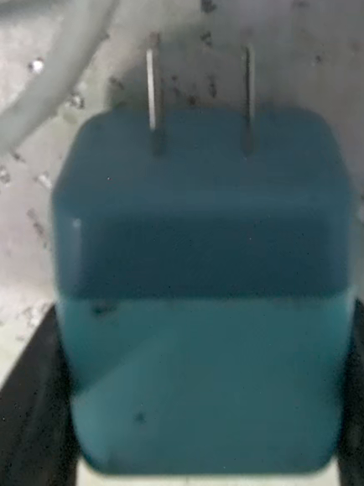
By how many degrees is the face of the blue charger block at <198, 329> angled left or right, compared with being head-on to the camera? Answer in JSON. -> {"direction": "left", "degrees": 1}
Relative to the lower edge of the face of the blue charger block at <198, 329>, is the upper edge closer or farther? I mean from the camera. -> closer
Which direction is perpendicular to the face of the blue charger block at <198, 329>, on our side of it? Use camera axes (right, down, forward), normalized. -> [-0.04, 0.55, -0.83]
